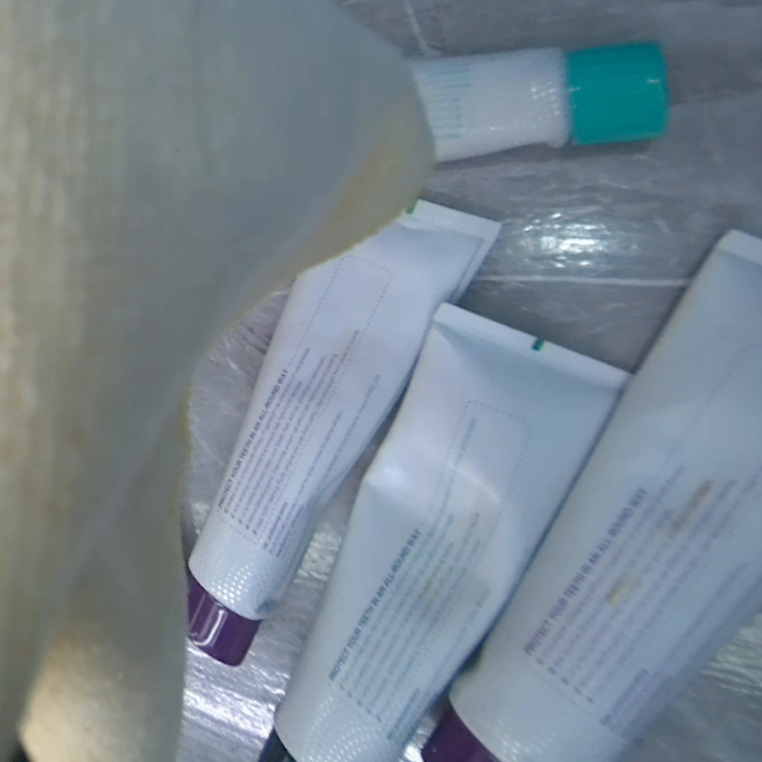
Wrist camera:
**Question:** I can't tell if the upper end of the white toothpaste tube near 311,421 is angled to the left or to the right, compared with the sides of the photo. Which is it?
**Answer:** Right.

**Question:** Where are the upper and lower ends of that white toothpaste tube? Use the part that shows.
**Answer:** 427,196 and 196,645

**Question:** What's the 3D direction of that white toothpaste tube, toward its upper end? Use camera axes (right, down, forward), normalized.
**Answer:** (0.46, -0.89, 0.00)

